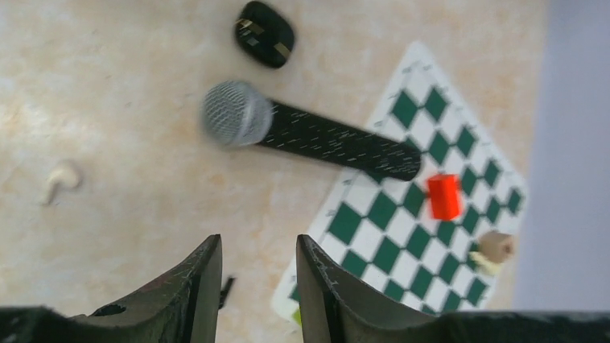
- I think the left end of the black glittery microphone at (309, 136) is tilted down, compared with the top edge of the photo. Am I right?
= no
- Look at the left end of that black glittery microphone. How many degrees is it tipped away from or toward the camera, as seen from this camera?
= toward by 41 degrees
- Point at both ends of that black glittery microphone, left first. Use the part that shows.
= (203, 105) and (419, 168)
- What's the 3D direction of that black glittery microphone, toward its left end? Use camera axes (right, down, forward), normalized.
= x=-0.77, y=-0.17, z=-0.61
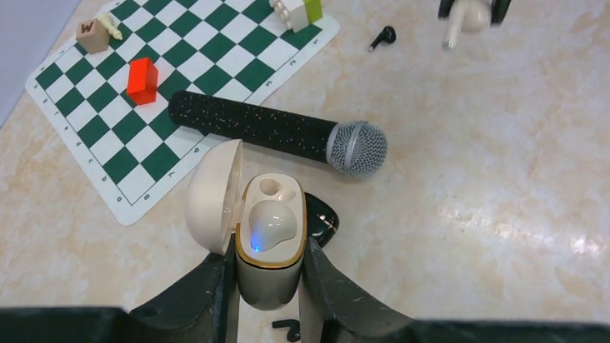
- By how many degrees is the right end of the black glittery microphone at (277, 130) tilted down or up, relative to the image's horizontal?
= down by 14 degrees
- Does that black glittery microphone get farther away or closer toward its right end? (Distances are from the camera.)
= closer
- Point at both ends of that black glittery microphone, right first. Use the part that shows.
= (385, 157) and (168, 104)
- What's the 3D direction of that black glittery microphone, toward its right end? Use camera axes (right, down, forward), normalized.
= x=0.89, y=0.26, z=-0.37
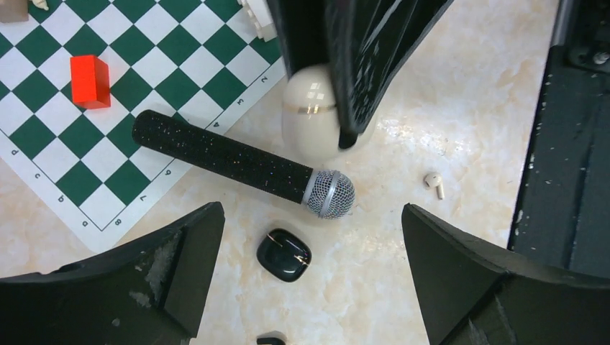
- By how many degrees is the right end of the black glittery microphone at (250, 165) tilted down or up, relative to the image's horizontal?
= down by 20 degrees
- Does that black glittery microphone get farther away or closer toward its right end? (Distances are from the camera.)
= closer
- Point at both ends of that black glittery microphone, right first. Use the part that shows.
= (352, 203) and (134, 122)
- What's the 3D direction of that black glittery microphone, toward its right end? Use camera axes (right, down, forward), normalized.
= x=0.94, y=0.34, z=-0.09
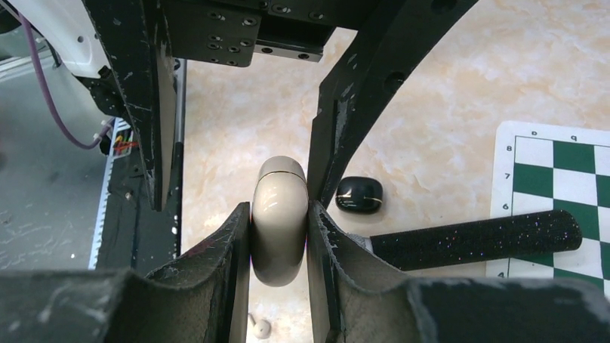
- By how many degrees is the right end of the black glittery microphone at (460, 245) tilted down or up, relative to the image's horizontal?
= up by 7 degrees
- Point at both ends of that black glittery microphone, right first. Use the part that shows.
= (580, 229) and (366, 257)
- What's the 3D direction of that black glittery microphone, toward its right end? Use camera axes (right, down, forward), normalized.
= x=0.98, y=-0.16, z=-0.10
